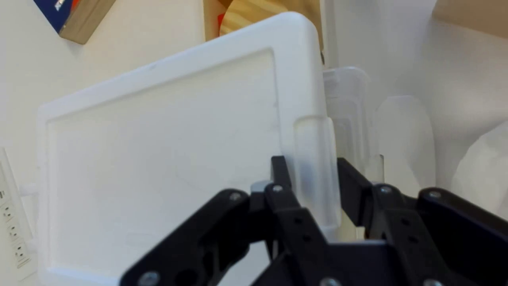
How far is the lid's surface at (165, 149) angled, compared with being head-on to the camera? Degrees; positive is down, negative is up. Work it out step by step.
Normal (right, down, forward): x=-0.48, y=0.03, z=-0.88
Result: 4
